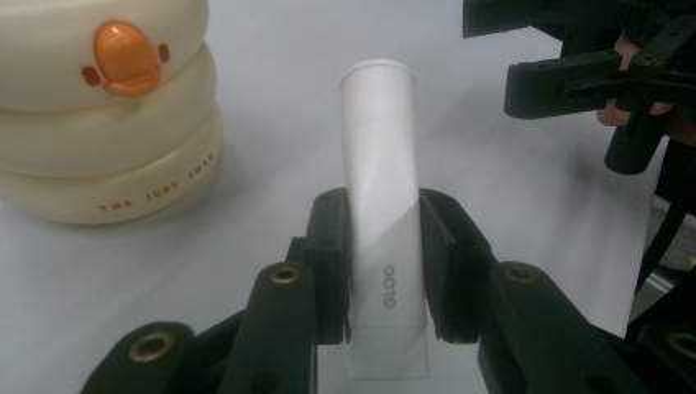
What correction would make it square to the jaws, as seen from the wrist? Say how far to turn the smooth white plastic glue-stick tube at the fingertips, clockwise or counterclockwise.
Turn it 2° clockwise.
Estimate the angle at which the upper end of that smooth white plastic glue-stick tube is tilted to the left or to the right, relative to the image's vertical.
2° to the left.
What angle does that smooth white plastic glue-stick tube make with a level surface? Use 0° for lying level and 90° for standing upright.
28°.
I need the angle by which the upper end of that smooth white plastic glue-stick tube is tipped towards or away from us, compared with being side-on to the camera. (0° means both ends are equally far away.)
6° away from us.
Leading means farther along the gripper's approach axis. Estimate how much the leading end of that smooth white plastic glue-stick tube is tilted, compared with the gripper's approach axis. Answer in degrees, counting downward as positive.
-64
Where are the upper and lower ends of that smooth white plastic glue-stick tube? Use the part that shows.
x=376, y=61 and x=389, y=378
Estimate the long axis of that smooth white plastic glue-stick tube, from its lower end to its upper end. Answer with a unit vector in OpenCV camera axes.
(-0.03, -0.99, 0.15)
